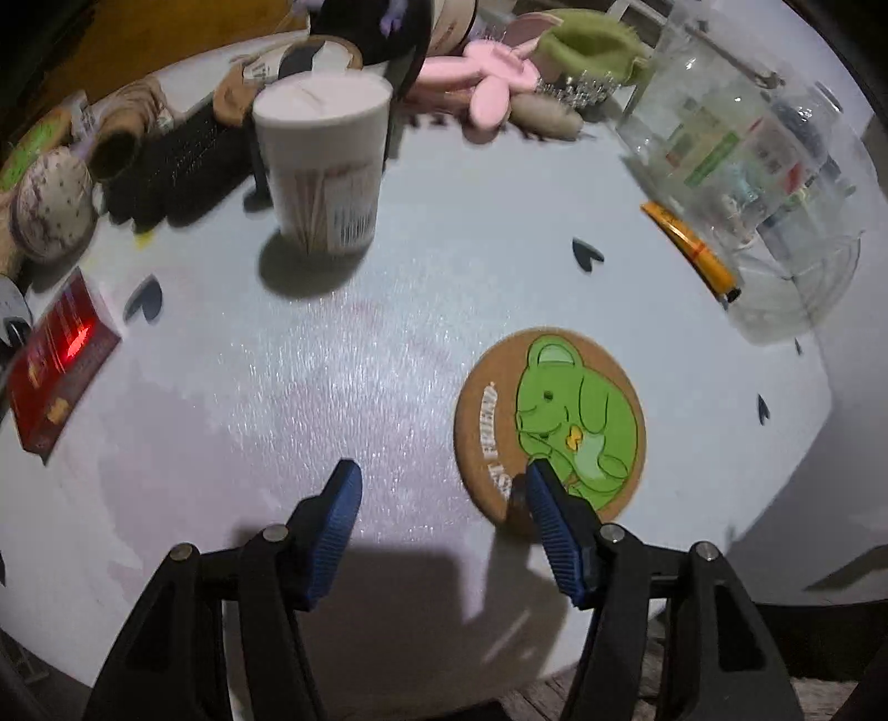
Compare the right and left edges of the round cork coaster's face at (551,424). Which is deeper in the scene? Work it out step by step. Normal (right, down, forward): [0.19, -0.36, -0.91]
Result: The right edge.
